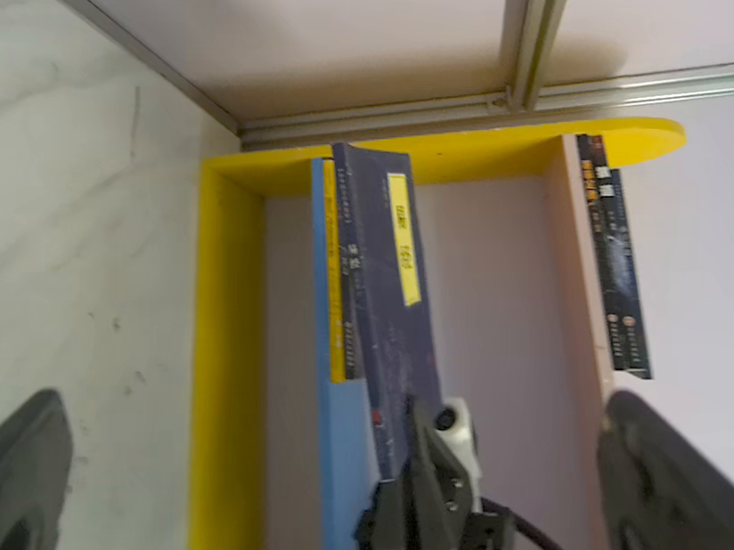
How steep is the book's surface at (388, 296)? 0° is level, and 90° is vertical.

13°

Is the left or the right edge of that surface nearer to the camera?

The left edge

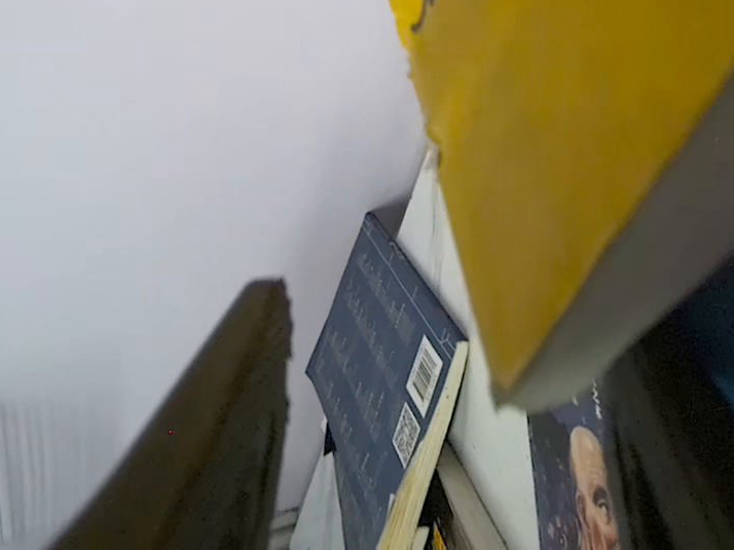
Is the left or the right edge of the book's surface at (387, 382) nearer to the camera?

The right edge

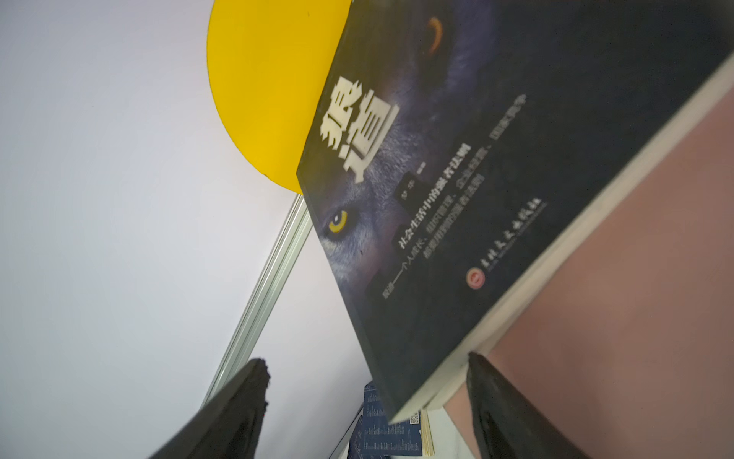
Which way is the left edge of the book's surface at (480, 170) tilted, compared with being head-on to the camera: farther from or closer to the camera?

Farther from the camera

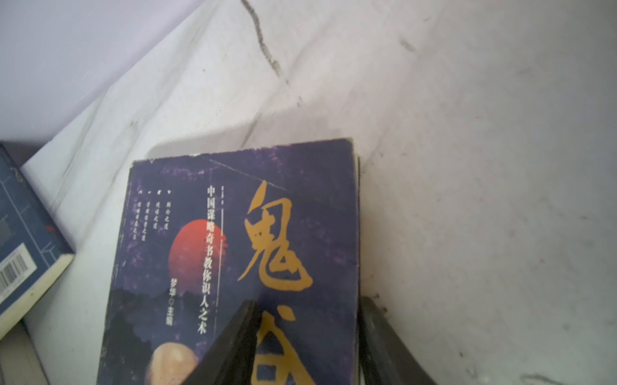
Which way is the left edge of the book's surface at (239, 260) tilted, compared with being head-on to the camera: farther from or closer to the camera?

Farther from the camera

